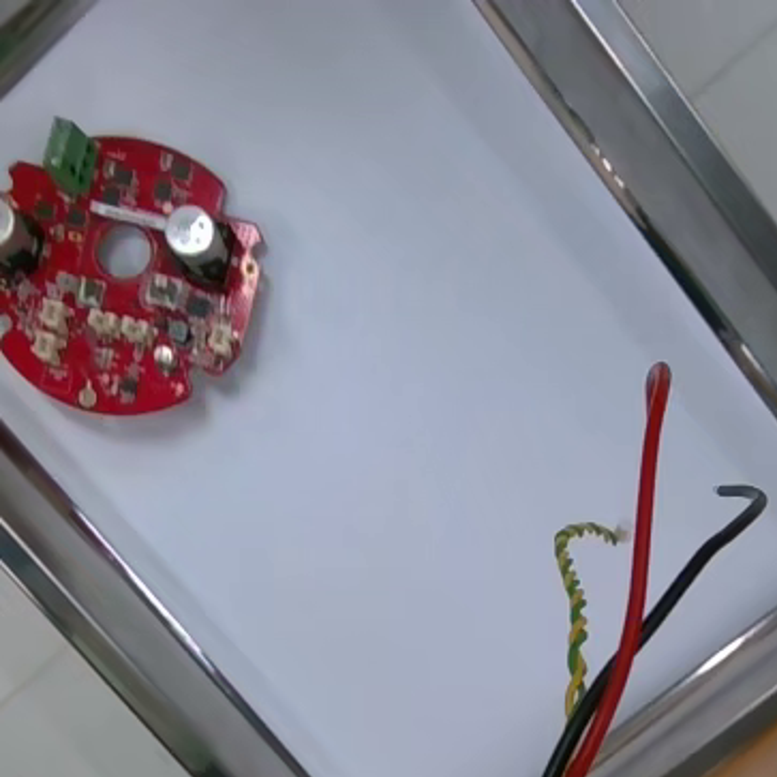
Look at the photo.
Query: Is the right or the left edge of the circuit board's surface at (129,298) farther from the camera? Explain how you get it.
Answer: Normal (right, down, forward): (-0.10, -0.29, -0.95)
Result: Left
